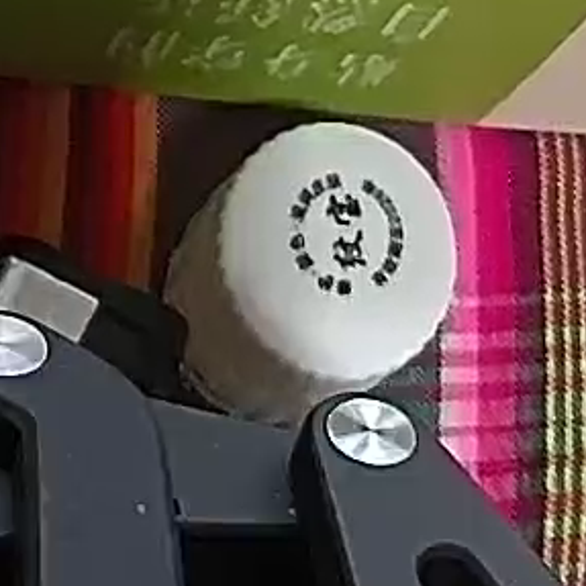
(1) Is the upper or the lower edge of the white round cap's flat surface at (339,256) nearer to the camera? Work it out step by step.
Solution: Normal (right, down, forward): [0.37, -0.29, -0.88]
Result: The lower edge.
